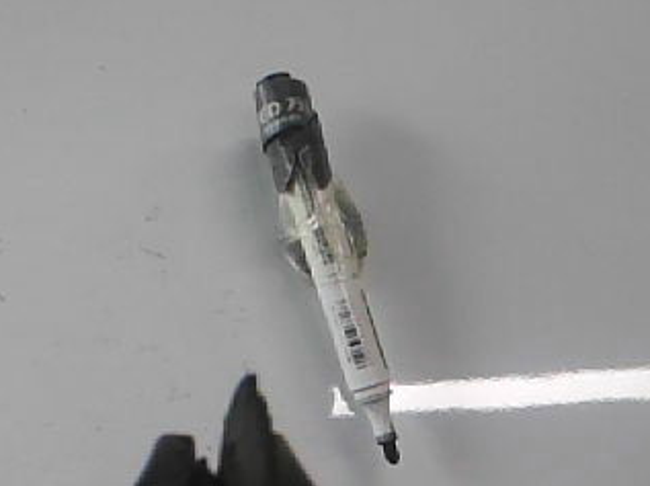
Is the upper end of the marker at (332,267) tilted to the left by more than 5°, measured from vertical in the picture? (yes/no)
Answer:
Yes
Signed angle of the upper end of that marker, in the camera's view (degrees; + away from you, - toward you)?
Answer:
5
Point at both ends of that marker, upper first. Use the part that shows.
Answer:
(270,75) and (395,462)
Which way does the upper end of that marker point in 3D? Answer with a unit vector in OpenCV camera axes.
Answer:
(-0.30, -0.95, 0.11)
